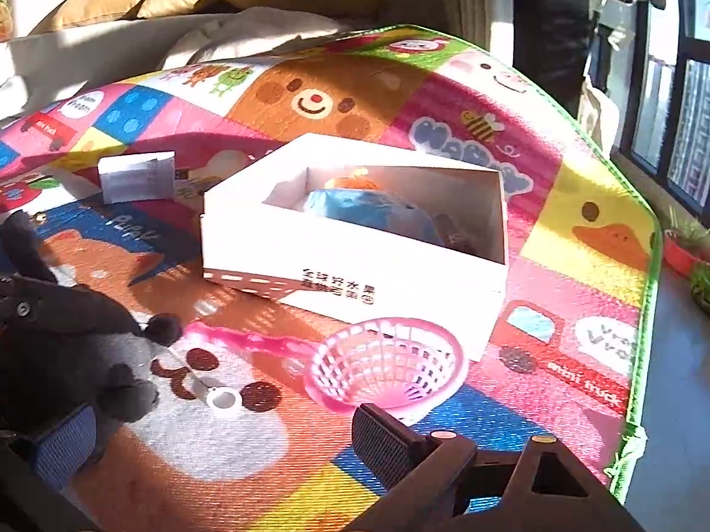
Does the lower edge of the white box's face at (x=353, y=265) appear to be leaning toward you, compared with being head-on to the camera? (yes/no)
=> No.
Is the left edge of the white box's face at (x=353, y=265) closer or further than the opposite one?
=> Further.
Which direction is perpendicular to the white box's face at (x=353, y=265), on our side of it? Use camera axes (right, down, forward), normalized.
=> [-0.27, 0.40, -0.88]
